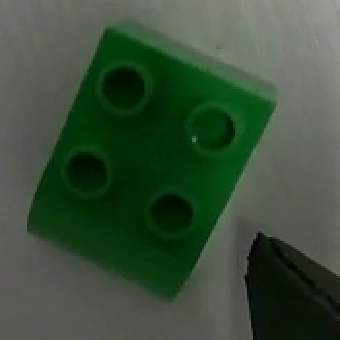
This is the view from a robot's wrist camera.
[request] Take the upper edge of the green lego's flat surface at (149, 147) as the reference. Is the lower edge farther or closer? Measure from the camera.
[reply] Farther.
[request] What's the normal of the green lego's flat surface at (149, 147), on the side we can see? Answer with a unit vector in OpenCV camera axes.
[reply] (-0.08, 0.19, -0.98)
